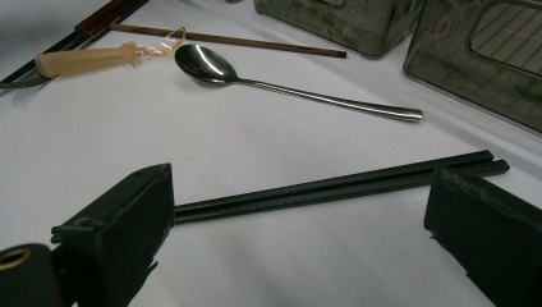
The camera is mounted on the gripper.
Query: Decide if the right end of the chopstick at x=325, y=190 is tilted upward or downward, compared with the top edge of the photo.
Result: Up.
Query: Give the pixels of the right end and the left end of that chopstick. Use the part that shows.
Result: x=506, y=157 and x=174, y=216
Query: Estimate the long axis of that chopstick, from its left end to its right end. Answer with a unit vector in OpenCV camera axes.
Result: x=0.98, y=-0.17, z=0.00
